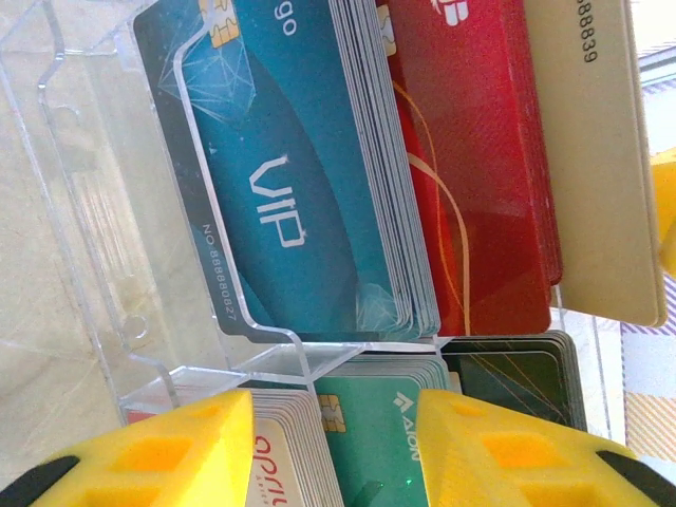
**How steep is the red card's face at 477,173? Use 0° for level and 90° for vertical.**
68 degrees.

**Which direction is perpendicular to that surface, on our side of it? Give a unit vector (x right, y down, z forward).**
x=-0.35, y=0.27, z=-0.90

